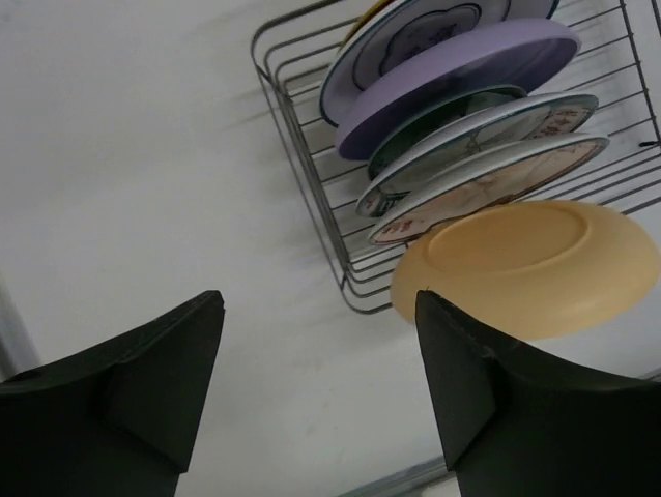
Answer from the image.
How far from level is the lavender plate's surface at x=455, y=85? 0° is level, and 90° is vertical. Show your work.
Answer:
Normal (right, down, forward): (0.35, 0.93, -0.09)
Up: (0.06, 0.09, -0.99)
Result: 79°.
